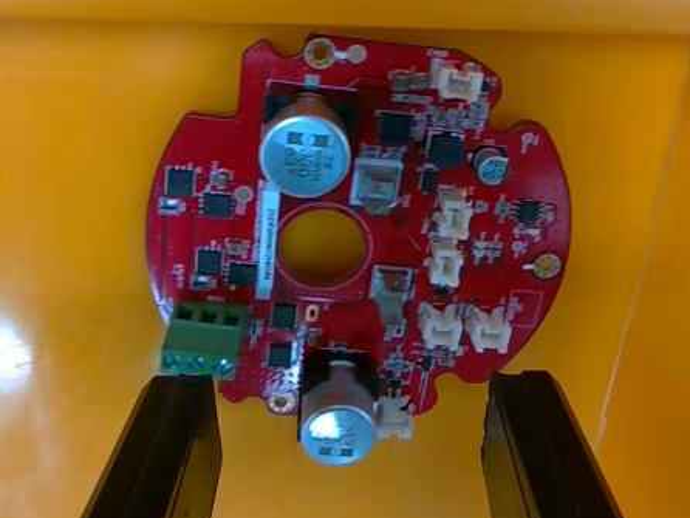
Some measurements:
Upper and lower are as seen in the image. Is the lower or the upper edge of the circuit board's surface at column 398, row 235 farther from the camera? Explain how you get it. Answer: Normal (right, down, forward): [0.04, 0.53, -0.85]
Result: Lower
